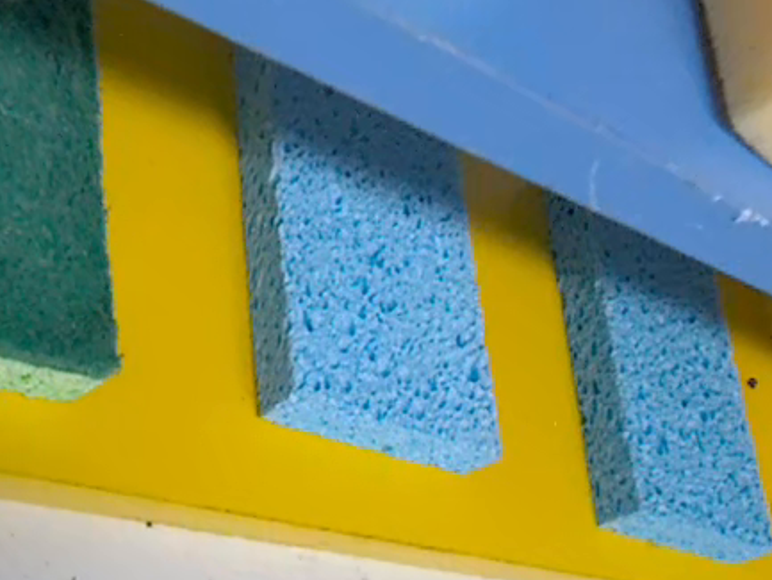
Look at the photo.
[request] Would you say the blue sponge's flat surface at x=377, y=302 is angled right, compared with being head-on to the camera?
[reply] Yep.
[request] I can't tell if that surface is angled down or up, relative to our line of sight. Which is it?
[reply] Up.
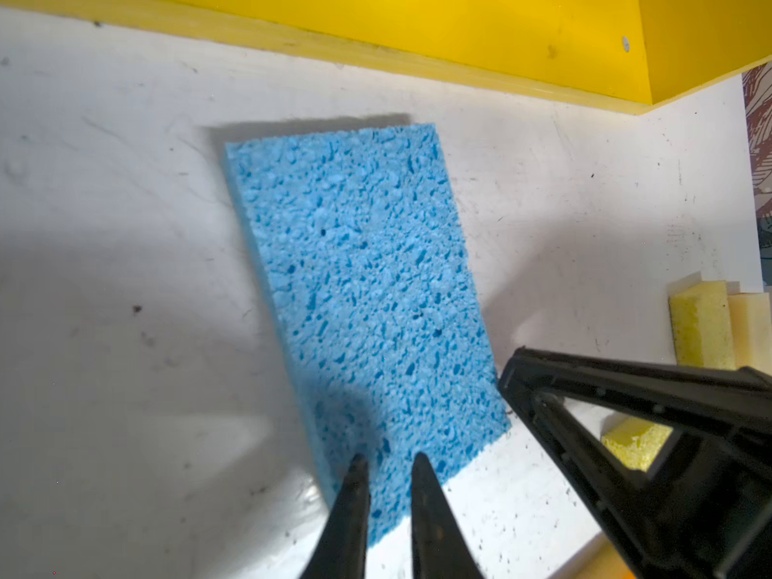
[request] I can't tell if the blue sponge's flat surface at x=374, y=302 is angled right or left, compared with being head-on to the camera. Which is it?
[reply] Right.
